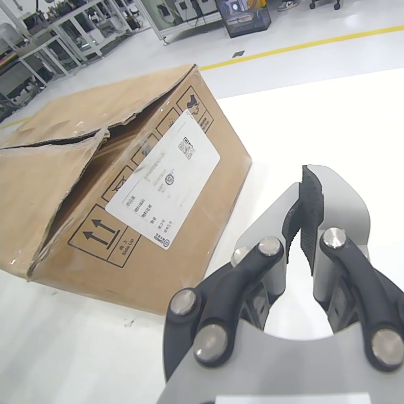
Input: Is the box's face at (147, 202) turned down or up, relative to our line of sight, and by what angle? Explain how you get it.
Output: Normal (right, down, forward): x=0.73, y=0.09, z=-0.68
Result: 6 degrees down
